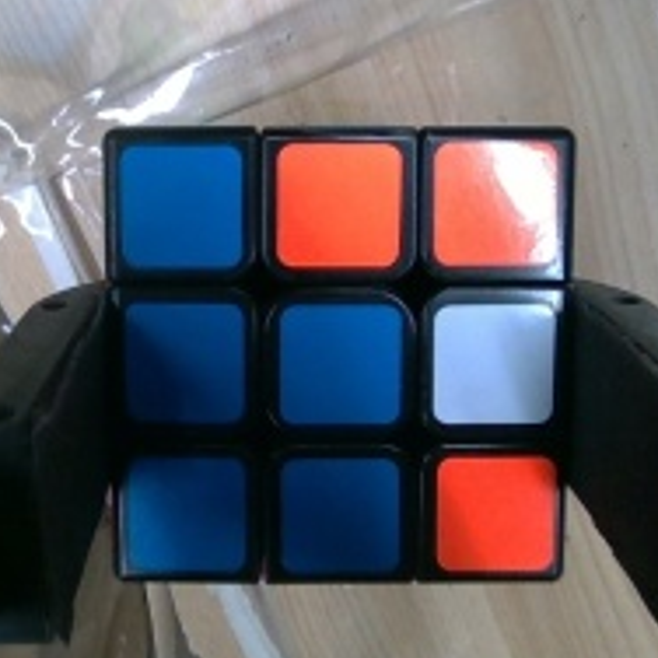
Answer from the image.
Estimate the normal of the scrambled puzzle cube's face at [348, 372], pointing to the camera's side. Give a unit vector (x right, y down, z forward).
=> x=0.05, y=0.10, z=-0.99
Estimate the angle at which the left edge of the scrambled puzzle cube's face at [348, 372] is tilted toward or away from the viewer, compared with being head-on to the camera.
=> 4° toward the viewer.
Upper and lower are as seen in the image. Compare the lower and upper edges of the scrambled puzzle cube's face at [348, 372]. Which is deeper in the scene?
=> The lower edge.
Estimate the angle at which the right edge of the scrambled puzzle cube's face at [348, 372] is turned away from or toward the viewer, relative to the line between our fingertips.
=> 2° toward the viewer.
